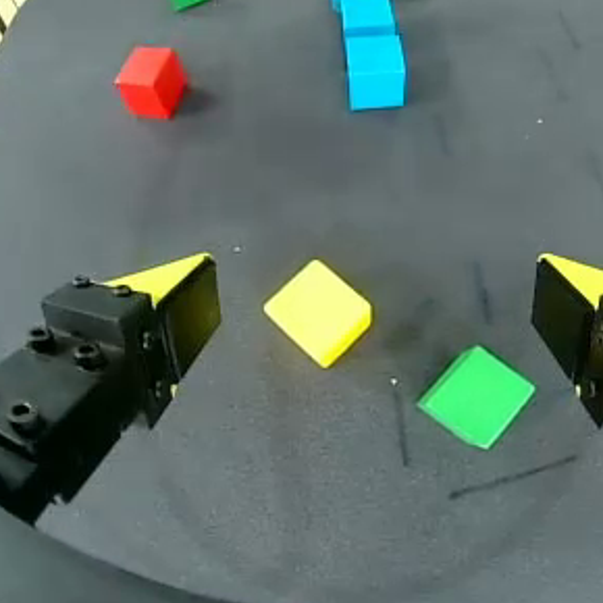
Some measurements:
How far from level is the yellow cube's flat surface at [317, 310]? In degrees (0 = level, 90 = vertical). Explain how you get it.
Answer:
Normal (right, down, forward): (-0.16, -0.25, -0.96)
Up: (-0.16, -0.25, -0.95)
Result: 0°
